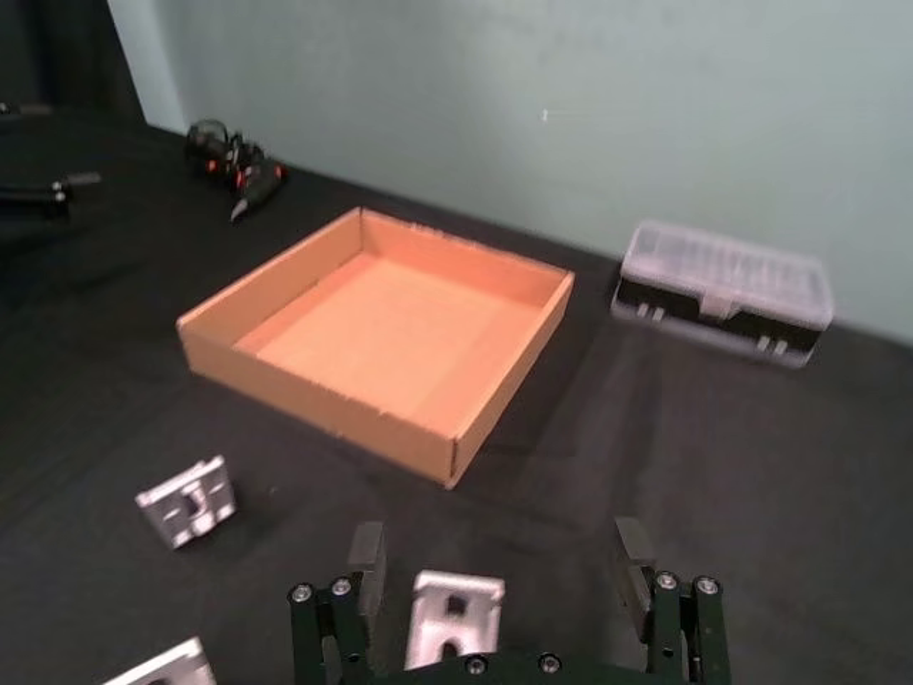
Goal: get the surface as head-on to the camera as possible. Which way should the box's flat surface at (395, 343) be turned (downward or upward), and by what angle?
Turn it down by 52°.
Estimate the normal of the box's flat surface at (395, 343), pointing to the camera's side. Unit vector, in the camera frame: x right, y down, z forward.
[0.08, -0.79, -0.61]
